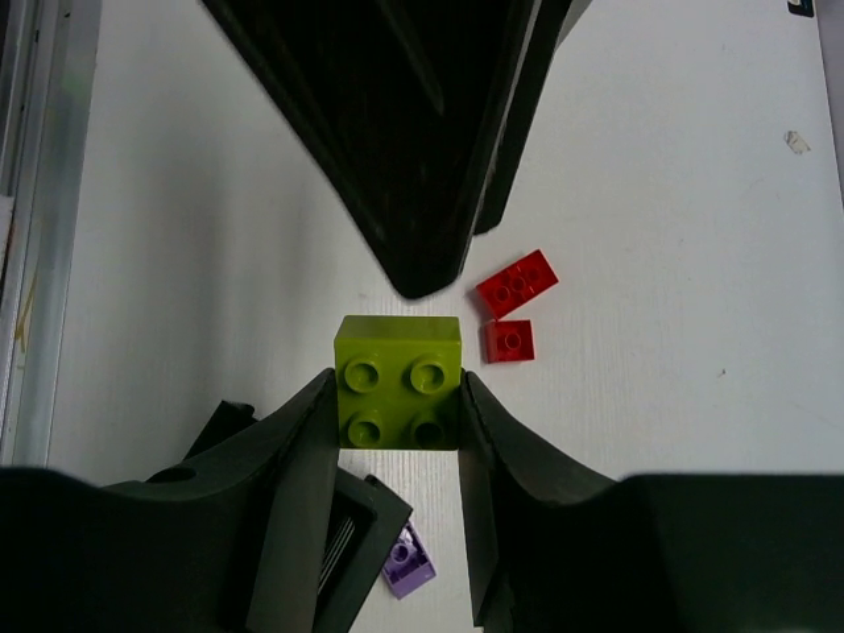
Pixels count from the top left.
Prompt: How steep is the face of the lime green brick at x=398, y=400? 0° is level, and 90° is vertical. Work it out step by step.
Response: Normal (right, down, forward): x=-0.03, y=0.27, z=-0.96
Up: x=0.23, y=-0.17, z=-0.96
Result: 29 degrees

